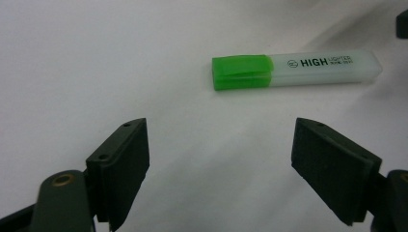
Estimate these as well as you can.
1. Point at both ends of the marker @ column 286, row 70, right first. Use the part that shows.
column 382, row 65 and column 213, row 73
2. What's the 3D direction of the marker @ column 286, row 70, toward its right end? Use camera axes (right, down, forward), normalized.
x=1.00, y=-0.06, z=0.04
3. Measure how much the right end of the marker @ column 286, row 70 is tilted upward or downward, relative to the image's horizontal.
upward by 3°
